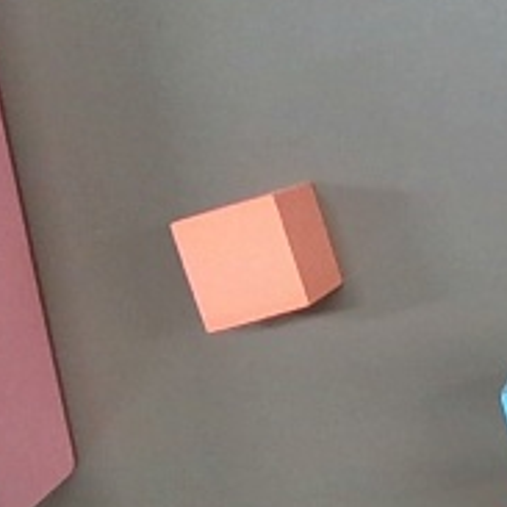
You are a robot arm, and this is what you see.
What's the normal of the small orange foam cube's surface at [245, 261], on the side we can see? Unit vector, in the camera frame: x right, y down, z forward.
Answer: x=-0.35, y=0.14, z=-0.93
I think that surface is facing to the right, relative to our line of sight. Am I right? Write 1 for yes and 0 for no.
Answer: 0
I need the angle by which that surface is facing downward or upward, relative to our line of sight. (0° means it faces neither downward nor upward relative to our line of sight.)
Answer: Downward by 9 degrees
